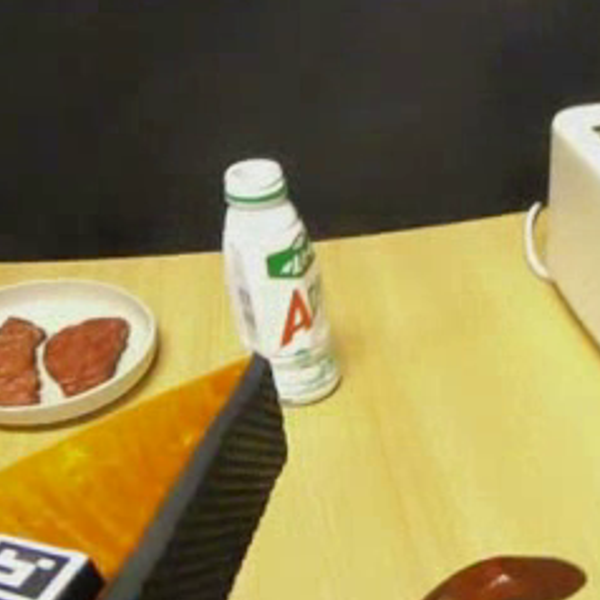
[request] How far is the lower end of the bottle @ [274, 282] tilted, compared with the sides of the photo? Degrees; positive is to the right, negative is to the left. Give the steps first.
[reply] Ends: lower [312, 401]; upper [242, 160]
Result: 16
